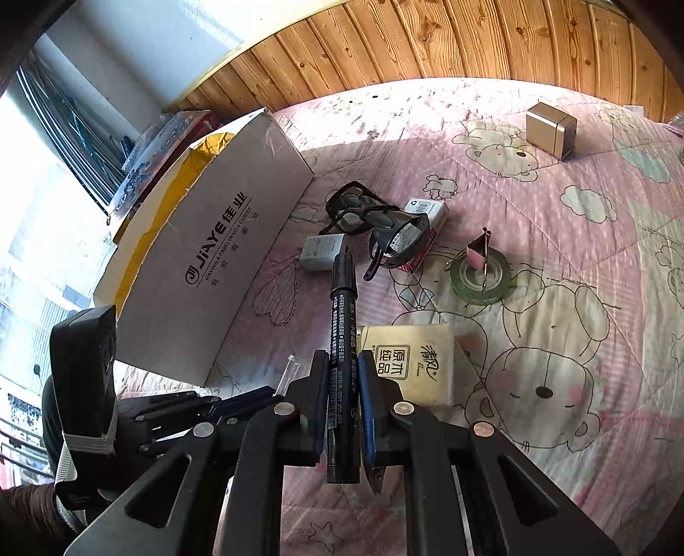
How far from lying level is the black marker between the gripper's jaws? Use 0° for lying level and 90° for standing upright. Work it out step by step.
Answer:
Ends: upper (344, 252); lower (342, 483)
Axis, lower to upper (right, down, forward): x=0.01, y=-0.71, z=0.70
Up: x=-0.40, y=-0.48, z=-0.78
Result: 12 deg
